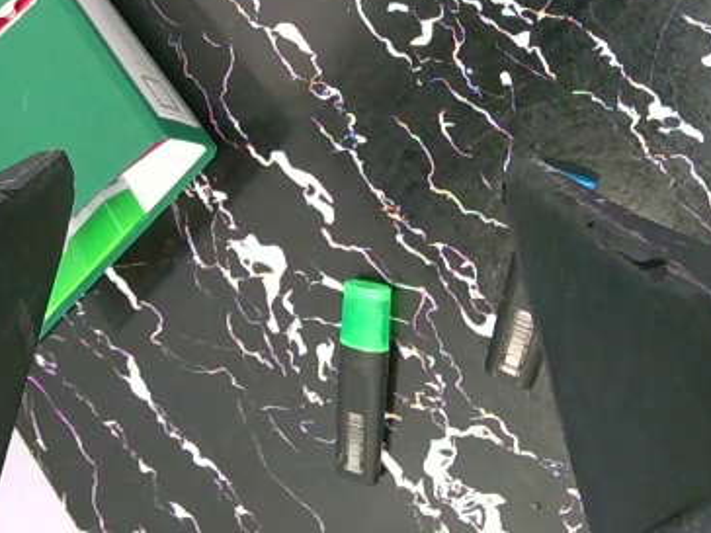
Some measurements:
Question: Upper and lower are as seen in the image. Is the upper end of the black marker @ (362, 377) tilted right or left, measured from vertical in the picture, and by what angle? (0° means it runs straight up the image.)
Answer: Right by 2 deg.

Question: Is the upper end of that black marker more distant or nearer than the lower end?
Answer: Nearer.

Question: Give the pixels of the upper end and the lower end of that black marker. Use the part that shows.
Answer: (366, 281) and (358, 482)

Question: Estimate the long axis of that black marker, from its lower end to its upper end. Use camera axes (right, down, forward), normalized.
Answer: (0.05, -0.95, -0.29)

